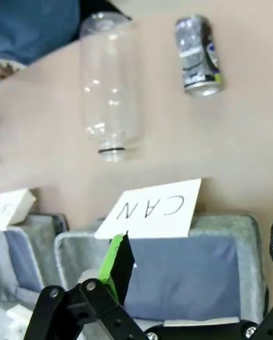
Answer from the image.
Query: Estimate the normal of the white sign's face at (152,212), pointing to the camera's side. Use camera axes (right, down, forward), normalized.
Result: x=-0.39, y=-0.85, z=-0.35
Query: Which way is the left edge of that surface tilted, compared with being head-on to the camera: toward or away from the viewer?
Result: away from the viewer
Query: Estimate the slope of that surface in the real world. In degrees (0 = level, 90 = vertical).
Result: 62°
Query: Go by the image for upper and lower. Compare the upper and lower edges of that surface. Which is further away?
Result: the upper edge
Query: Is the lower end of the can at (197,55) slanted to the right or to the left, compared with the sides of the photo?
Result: to the right
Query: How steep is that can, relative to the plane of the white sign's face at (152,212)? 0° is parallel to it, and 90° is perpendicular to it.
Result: 61°
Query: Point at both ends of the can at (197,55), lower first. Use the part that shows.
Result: (205,95) and (189,16)
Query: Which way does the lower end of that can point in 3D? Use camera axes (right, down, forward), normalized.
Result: x=0.16, y=0.99, z=-0.06
